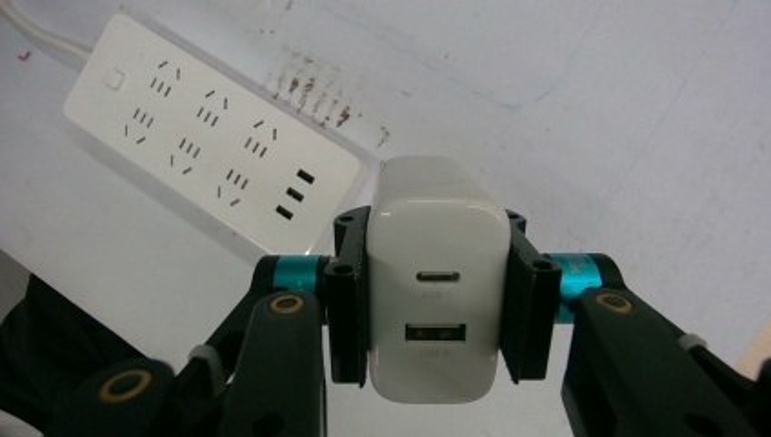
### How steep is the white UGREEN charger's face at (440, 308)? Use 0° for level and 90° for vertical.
19 degrees.

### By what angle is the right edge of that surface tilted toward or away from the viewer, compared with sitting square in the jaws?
0 degrees.

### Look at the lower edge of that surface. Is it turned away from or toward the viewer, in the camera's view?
Away.

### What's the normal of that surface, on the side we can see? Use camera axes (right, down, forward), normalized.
x=0.01, y=0.29, z=-0.96

